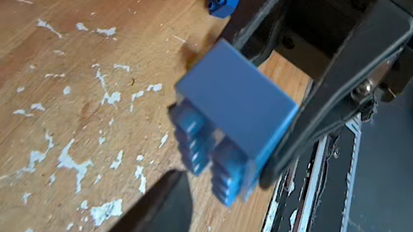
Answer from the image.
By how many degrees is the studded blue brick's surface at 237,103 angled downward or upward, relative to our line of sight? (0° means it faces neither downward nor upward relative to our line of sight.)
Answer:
11° up
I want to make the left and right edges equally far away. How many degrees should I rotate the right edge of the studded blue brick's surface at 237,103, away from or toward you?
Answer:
turn it 3° away from me
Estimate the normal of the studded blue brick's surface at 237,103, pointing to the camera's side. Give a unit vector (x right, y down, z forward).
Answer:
(-0.12, -0.17, -0.98)
